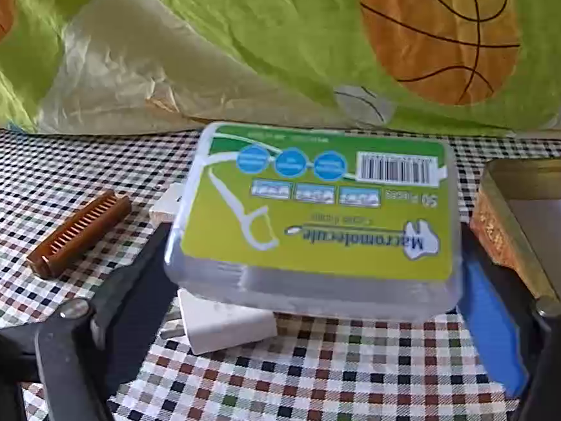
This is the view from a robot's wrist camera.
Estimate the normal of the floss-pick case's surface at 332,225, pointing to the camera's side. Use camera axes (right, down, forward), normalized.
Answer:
[-0.08, -0.42, -0.90]
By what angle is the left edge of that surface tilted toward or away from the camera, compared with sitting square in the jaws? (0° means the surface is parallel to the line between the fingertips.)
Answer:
away from the camera by 2°
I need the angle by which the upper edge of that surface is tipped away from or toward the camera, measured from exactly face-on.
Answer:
away from the camera by 23°
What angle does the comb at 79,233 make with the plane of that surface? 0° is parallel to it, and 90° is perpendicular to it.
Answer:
27°
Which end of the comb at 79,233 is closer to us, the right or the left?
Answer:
the left end
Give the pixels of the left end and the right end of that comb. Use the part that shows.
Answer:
33,272 and 126,193
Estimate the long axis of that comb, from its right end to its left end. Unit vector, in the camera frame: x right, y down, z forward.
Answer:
[-0.39, 0.57, -0.73]
